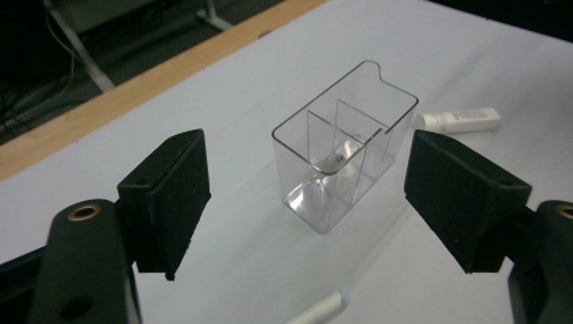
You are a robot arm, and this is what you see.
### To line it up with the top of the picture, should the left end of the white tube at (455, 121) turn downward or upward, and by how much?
Turn it upward by 4°.

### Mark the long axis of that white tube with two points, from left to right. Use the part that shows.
(415, 124) and (500, 118)

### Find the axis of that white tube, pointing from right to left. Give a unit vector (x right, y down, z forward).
x=-0.99, y=0.08, z=-0.06

